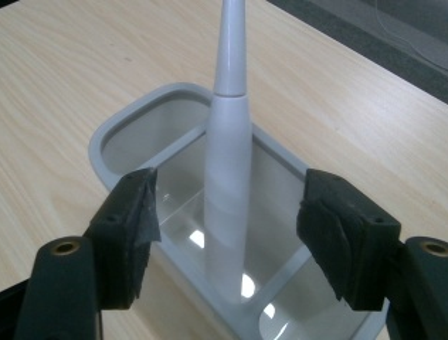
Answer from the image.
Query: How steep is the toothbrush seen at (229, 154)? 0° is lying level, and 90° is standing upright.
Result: 48 degrees
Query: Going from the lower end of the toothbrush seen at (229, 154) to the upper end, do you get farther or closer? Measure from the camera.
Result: Closer
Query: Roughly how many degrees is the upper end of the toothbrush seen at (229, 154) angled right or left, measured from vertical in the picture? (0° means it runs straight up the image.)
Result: Right by 1 degree
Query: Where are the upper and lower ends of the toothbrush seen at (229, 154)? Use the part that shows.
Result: (232, 0) and (225, 301)
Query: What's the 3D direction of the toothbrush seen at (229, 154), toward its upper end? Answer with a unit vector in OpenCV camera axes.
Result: (0.02, -0.94, -0.33)
